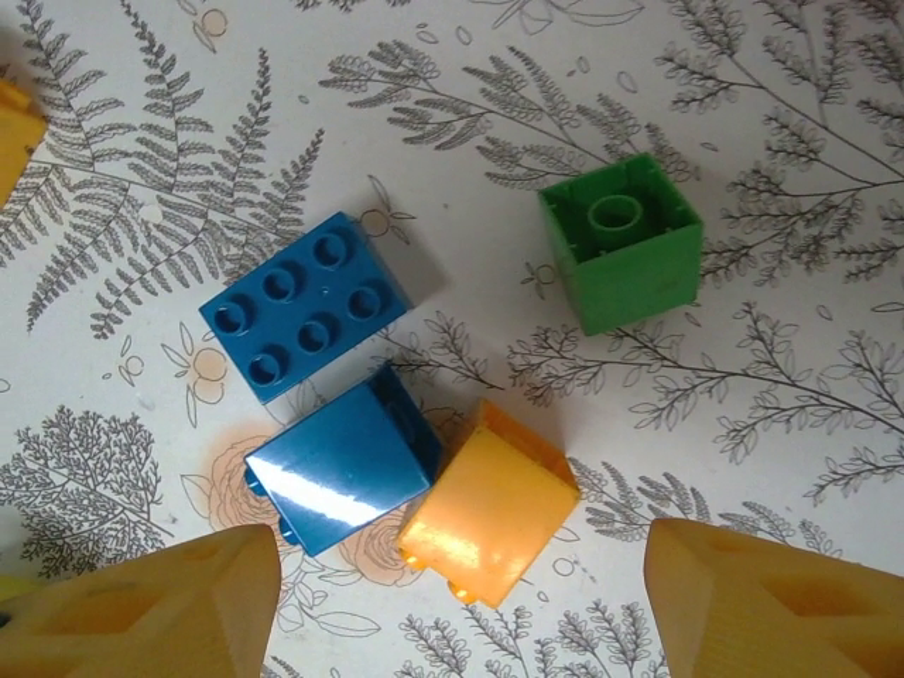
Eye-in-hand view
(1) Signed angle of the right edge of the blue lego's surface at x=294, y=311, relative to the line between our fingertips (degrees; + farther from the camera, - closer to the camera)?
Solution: -2
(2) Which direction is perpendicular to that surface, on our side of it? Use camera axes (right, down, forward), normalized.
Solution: (-0.04, 0.13, -0.99)
